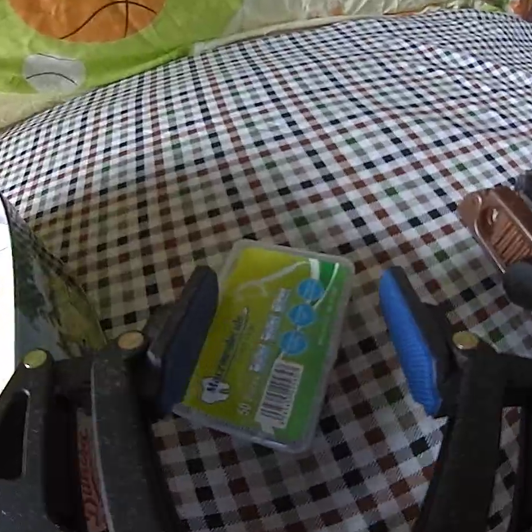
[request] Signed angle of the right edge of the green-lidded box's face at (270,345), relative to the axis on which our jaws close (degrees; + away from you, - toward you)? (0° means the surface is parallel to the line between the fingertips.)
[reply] -3
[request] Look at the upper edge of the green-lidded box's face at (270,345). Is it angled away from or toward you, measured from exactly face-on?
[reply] Away.
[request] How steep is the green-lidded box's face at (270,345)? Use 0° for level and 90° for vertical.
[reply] 2°.
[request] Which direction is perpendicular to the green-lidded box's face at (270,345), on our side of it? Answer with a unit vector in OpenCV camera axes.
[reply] (-0.11, -0.55, -0.83)
